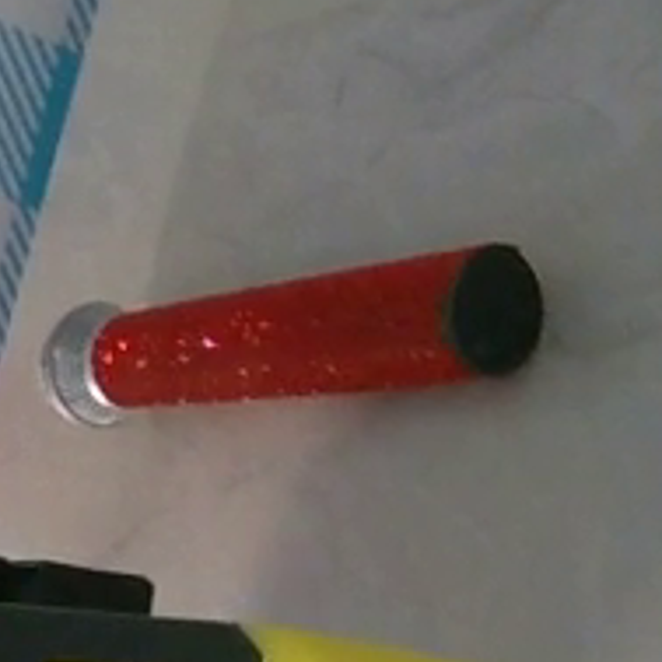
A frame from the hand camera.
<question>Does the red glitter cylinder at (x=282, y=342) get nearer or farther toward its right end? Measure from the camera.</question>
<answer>Nearer.</answer>
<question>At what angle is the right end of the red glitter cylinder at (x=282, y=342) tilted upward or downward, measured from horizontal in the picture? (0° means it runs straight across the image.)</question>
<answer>8° up.</answer>
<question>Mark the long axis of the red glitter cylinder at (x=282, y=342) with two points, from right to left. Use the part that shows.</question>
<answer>(x=541, y=308) and (x=46, y=374)</answer>
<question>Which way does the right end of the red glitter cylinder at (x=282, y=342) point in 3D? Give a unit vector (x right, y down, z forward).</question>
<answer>(0.68, -0.07, -0.73)</answer>
